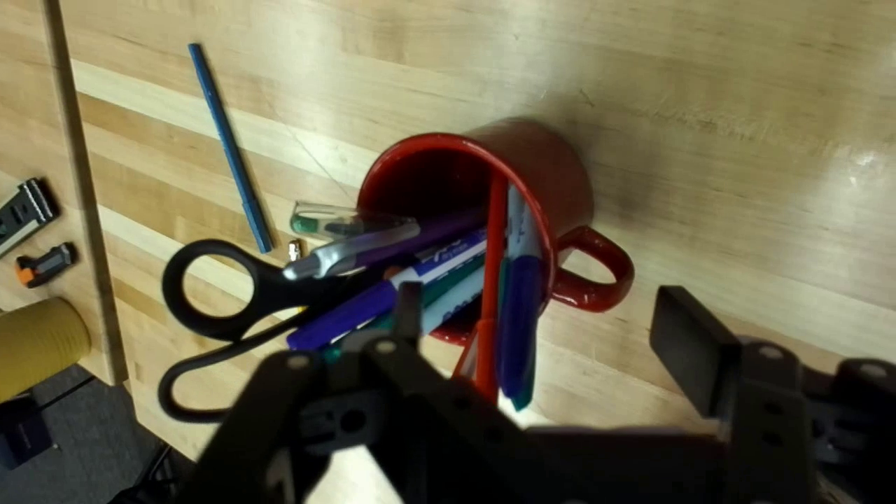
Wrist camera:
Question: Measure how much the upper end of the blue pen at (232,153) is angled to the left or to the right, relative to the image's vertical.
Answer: Left by 20°.

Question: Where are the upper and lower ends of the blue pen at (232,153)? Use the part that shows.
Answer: (192,43) and (268,252)

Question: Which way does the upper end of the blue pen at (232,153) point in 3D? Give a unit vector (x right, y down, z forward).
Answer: [-0.26, -0.94, -0.22]

